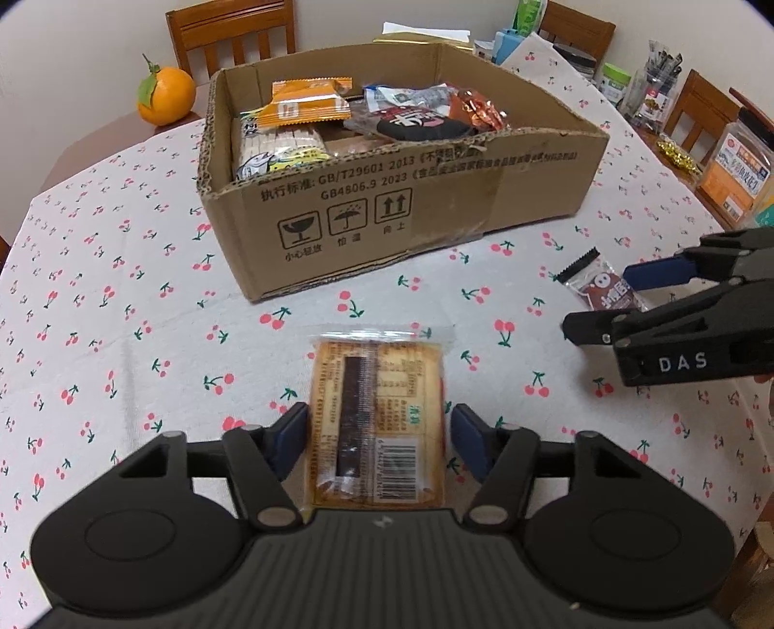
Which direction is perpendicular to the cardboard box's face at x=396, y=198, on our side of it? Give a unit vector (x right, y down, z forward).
x=0.38, y=0.78, z=-0.50
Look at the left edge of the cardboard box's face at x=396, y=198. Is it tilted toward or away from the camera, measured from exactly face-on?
toward the camera
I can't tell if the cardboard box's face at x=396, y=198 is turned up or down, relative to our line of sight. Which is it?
down
